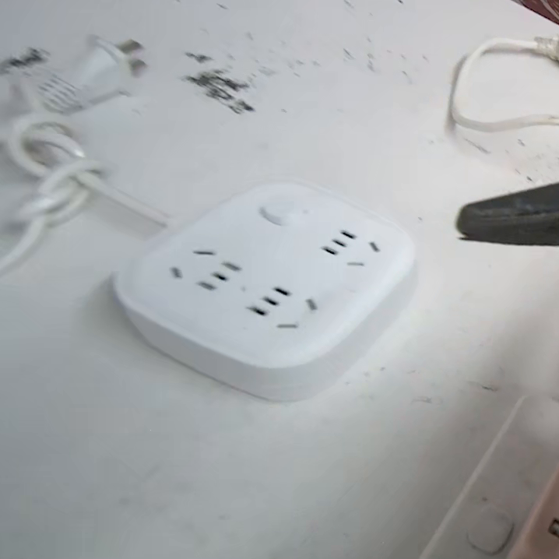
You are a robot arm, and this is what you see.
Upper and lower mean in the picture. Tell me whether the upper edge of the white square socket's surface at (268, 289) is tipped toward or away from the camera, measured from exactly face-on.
Away.

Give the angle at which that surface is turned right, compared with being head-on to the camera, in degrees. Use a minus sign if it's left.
-13

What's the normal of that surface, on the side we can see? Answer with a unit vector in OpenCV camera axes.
(-0.16, -0.63, -0.76)

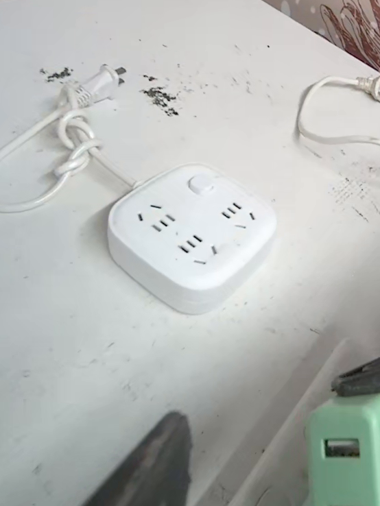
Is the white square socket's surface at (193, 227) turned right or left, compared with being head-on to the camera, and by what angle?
5 degrees right.

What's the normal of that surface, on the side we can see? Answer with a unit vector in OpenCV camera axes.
(0.06, -0.62, -0.79)

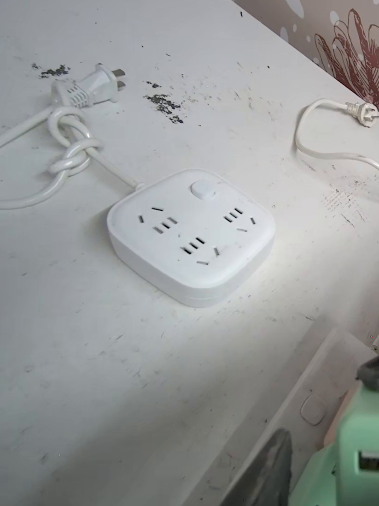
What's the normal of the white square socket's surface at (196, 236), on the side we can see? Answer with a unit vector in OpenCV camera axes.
(-0.03, -0.58, -0.81)

